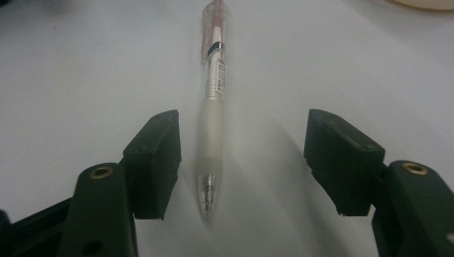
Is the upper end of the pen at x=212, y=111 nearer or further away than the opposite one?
further away
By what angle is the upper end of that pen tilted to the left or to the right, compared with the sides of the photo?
2 deg right
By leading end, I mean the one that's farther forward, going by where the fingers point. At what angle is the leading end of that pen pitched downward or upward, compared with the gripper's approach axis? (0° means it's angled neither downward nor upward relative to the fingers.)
42 deg up
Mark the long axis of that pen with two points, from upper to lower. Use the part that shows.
x=215, y=0 and x=208, y=216
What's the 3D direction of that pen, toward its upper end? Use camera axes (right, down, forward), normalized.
(-0.01, -0.87, 0.49)
